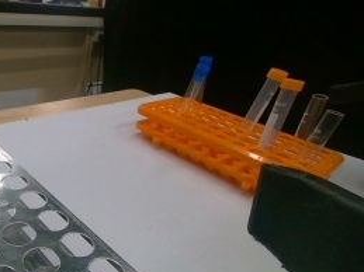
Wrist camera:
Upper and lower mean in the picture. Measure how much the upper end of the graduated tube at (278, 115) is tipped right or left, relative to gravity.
0°.
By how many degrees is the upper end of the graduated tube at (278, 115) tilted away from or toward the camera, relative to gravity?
Away from the camera by 7°.
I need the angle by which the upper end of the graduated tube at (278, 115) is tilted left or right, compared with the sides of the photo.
Right by 25°.
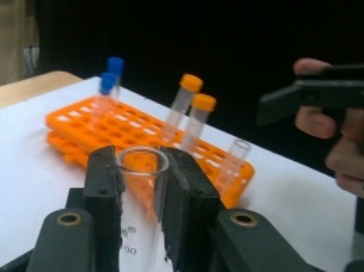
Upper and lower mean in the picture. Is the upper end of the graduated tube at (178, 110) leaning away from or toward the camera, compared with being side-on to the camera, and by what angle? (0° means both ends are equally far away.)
Toward the camera by 27°.
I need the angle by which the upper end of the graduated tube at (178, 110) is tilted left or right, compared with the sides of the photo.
Right by 25°.
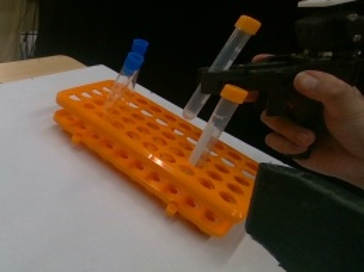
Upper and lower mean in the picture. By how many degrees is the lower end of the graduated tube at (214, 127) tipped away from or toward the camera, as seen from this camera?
Away from the camera by 15°.
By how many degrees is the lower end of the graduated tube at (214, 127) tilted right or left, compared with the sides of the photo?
Left by 29°.
